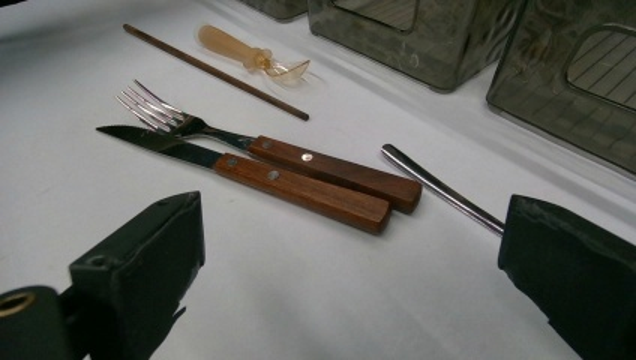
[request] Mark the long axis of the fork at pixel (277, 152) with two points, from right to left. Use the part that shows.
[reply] (420, 197) and (114, 102)
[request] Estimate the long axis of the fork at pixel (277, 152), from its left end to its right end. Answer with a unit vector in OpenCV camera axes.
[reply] x=0.86, y=0.29, z=-0.42
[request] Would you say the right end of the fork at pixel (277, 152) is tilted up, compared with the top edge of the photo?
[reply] No.
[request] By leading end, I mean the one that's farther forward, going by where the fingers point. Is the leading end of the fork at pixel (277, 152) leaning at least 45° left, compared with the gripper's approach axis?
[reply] Yes.
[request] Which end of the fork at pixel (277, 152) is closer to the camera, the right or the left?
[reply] Right.
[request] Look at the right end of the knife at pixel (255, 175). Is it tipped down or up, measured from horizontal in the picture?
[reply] Down.
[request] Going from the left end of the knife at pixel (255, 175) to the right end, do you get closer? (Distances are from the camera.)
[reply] Yes.
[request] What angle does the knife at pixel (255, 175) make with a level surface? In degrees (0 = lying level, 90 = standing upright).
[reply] 2°.
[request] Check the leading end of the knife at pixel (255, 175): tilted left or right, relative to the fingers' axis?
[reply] Left.
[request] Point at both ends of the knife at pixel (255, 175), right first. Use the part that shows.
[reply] (388, 221) and (100, 122)
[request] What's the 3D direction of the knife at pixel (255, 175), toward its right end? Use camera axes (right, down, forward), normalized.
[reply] x=0.88, y=0.28, z=-0.39
